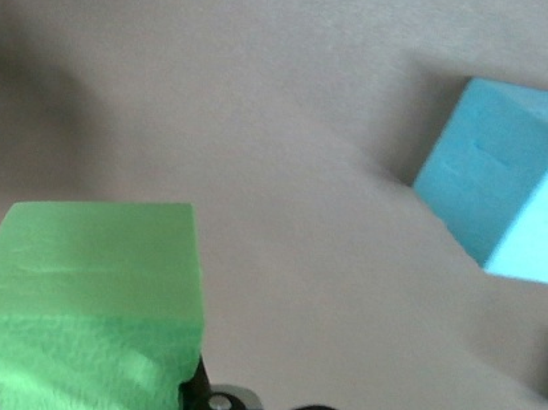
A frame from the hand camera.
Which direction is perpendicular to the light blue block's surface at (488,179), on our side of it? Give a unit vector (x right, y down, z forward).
x=-0.90, y=-0.11, z=-0.41
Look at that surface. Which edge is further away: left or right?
Left
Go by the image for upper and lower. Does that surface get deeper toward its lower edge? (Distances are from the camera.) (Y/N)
N
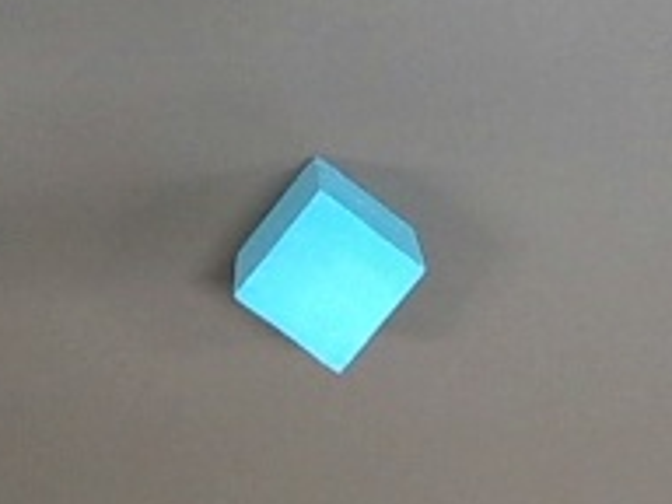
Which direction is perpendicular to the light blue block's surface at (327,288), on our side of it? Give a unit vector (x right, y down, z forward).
x=0.03, y=0.31, z=-0.95
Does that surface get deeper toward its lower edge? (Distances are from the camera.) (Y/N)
Y
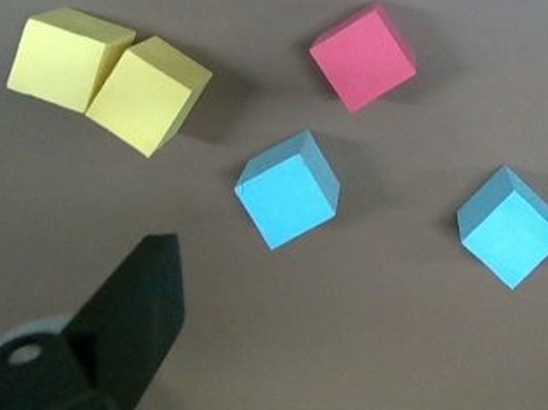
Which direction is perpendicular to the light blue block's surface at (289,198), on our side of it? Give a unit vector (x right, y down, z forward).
x=-0.21, y=0.36, z=-0.91
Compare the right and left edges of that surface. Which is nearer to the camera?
Right
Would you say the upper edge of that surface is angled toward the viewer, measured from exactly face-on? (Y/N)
Y
